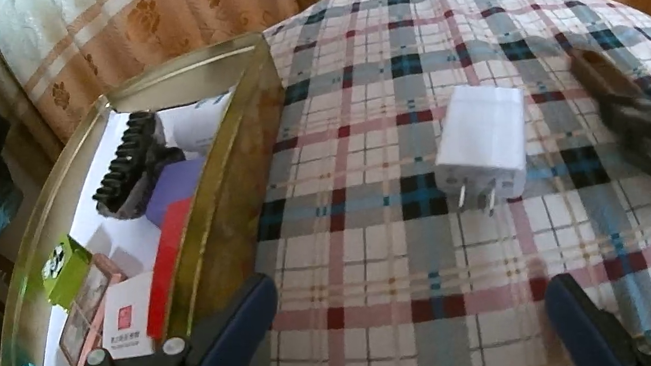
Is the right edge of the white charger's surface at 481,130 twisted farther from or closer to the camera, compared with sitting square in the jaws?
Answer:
Closer.
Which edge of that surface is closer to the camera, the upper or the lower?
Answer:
Lower.
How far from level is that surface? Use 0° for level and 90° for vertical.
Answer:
2°.
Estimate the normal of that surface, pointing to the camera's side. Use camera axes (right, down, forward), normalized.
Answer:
[-0.37, -0.55, -0.75]
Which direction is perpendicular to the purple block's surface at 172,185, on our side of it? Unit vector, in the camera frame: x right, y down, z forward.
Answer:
[-0.31, -0.57, -0.76]
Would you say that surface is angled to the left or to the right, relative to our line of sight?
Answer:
Left.
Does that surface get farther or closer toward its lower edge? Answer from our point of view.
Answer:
Closer.
